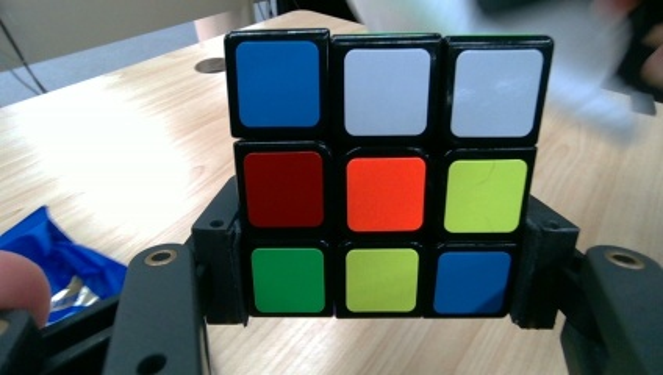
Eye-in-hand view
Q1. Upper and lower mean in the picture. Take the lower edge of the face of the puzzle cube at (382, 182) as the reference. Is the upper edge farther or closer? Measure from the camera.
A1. closer

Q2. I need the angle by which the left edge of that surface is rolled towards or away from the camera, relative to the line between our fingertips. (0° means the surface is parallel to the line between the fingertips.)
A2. 1° away

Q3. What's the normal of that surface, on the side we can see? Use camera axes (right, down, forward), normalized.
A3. (-0.02, 0.27, -0.96)

